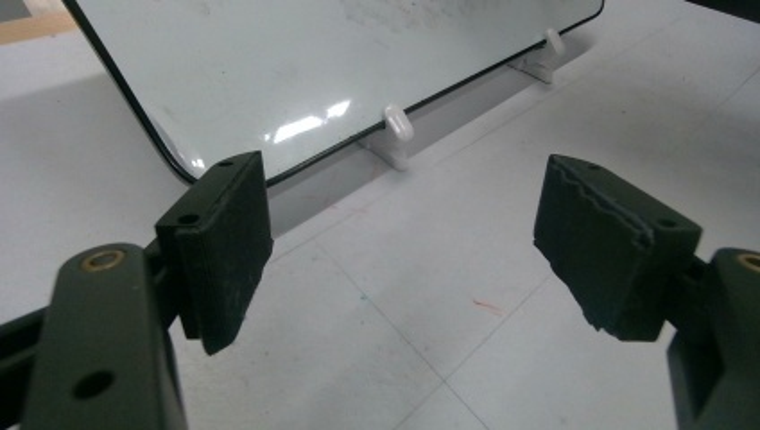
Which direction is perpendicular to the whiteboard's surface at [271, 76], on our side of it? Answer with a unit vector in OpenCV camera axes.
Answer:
x=0.49, y=-0.11, z=-0.86
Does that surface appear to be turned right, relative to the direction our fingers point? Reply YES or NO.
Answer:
YES
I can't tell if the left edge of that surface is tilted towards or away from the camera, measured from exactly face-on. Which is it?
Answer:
towards
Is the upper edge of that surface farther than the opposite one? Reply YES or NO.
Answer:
YES
